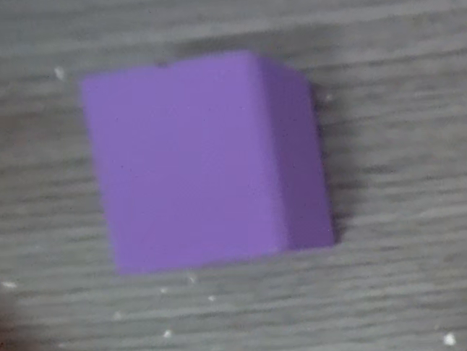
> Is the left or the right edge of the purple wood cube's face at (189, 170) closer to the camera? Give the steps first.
Normal (right, down, forward): x=-0.62, y=-0.04, z=-0.78
Result: Right.
